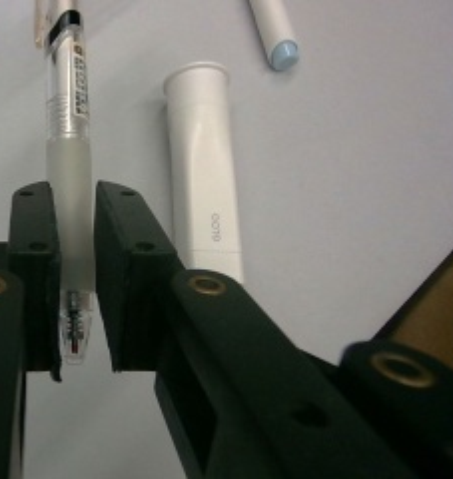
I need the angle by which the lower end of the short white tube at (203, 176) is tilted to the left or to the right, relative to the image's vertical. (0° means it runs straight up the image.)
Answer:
right by 4°
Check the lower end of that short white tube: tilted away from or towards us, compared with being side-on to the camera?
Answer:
towards
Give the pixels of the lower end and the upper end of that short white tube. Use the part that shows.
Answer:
(211, 283) and (194, 63)
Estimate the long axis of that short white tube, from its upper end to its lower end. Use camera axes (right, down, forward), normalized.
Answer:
(0.08, 0.96, -0.25)
